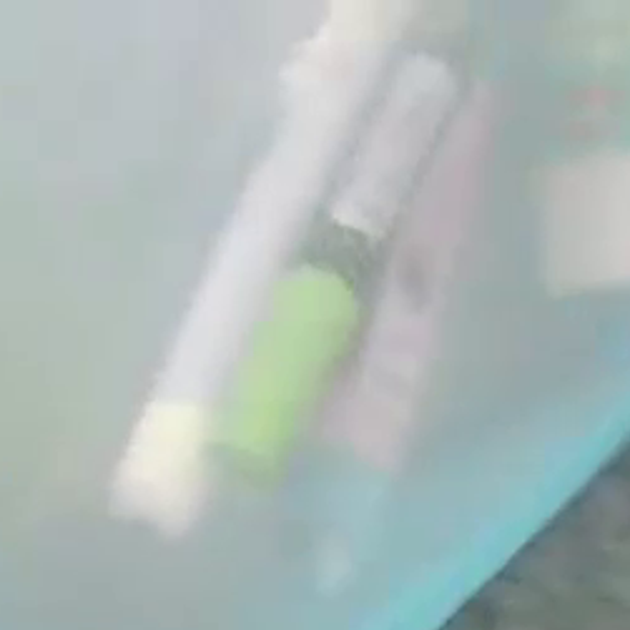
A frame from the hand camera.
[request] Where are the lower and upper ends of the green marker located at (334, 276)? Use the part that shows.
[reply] (242, 468) and (438, 58)
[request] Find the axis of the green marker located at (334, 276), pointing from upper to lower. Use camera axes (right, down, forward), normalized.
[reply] [-0.37, 0.79, -0.49]
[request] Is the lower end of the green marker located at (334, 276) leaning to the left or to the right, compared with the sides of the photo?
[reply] to the left
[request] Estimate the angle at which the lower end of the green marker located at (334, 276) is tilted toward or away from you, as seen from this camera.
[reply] 32° toward me
